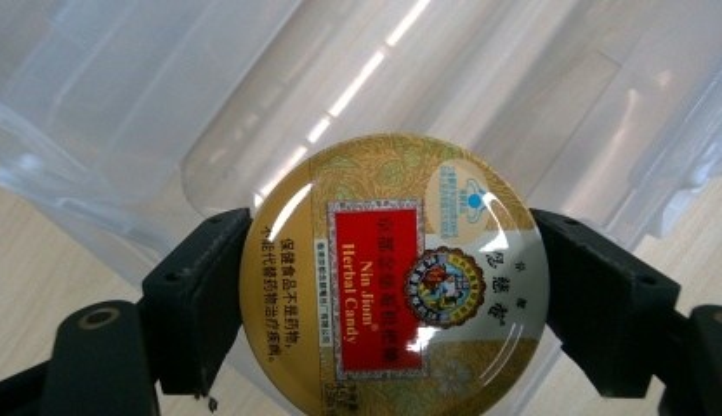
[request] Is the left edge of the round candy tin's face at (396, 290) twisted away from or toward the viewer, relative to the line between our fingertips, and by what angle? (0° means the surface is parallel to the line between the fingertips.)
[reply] 1 degree away from the viewer.
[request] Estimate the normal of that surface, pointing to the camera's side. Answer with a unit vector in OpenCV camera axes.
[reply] (0.00, -0.01, -1.00)
